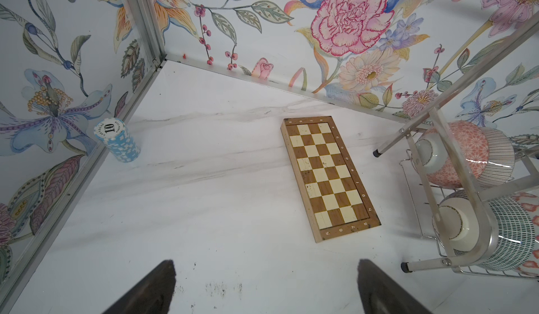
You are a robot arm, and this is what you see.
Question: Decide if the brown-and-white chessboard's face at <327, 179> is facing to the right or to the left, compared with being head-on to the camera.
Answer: to the right

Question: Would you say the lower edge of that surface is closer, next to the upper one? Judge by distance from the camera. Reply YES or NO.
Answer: YES

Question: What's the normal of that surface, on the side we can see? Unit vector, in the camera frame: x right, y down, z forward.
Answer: x=0.19, y=-0.51, z=-0.84

